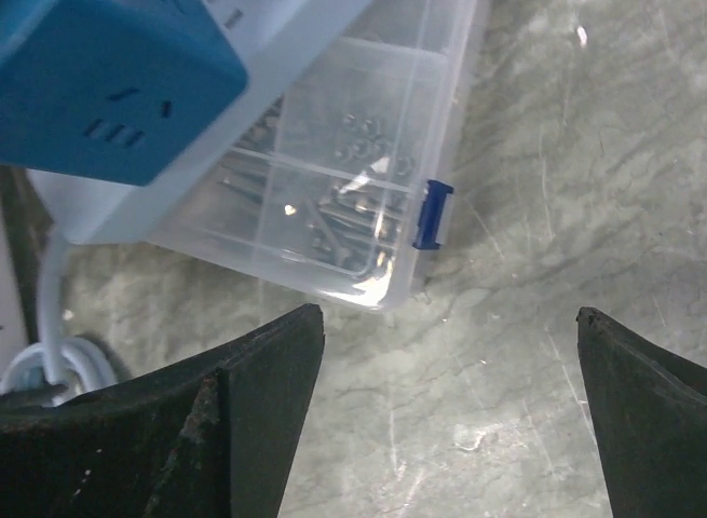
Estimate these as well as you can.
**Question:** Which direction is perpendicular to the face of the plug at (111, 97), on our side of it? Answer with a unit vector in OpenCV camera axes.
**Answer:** [0.54, 0.79, -0.29]

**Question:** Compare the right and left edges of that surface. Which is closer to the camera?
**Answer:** The left edge.

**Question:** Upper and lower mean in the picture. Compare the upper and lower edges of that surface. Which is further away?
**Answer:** The lower edge.

